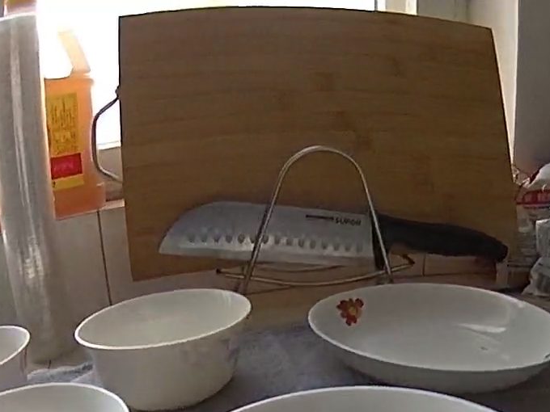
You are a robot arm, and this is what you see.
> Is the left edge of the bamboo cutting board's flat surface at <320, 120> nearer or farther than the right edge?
Nearer.
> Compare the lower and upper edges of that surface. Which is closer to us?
The lower edge.
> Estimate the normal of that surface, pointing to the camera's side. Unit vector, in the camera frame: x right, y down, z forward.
x=0.21, y=-0.19, z=-0.96
